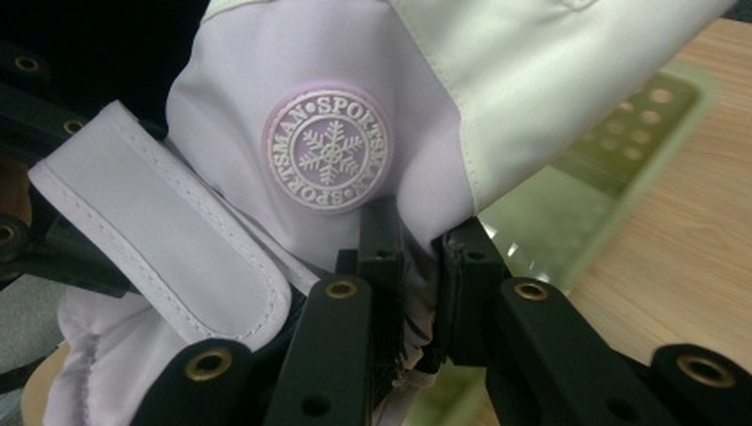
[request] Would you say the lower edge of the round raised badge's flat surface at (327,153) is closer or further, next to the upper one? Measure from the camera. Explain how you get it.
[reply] Normal (right, down, forward): x=0.15, y=0.40, z=-0.91
Result: Further.
